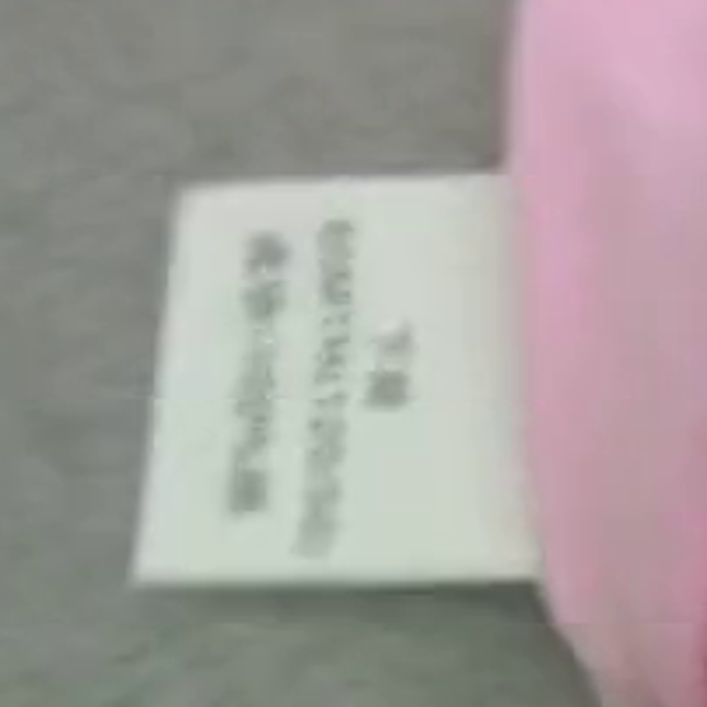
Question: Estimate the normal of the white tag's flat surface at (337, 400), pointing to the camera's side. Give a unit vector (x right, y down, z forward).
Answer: x=-0.24, y=-0.38, z=-0.89

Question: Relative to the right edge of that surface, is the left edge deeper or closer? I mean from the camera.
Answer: Deeper.

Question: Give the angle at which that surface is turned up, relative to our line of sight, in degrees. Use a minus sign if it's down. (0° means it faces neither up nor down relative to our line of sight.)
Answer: 22

